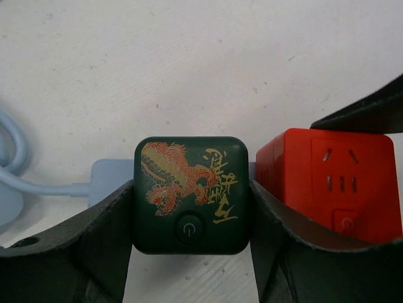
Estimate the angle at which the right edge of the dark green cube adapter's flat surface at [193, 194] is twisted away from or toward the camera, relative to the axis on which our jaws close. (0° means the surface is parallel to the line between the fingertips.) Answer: 0°
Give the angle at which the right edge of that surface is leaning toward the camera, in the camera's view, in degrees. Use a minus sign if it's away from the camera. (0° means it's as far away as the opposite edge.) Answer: 2
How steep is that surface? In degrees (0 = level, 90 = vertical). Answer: 11°
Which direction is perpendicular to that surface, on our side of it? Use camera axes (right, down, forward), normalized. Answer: x=0.00, y=-0.17, z=-0.99
